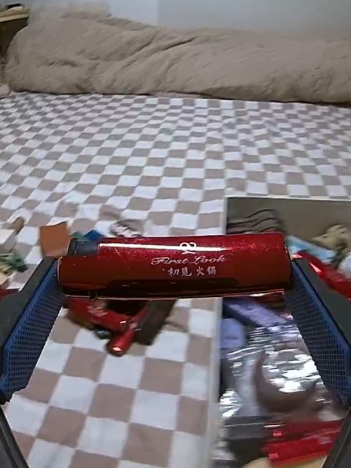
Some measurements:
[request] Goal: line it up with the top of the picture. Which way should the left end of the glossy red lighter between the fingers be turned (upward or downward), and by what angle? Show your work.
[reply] Ends: left 58,269; right 290,261
Result: Turn it upward by 2°.
